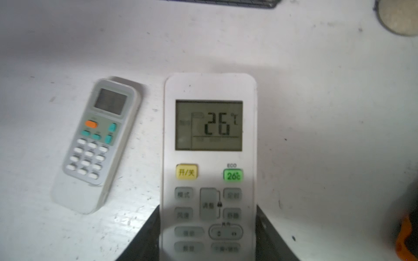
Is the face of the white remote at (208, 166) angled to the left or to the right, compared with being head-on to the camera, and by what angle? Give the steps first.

Normal (right, down, forward): [0.01, -0.03, -1.00]
Result: 0°

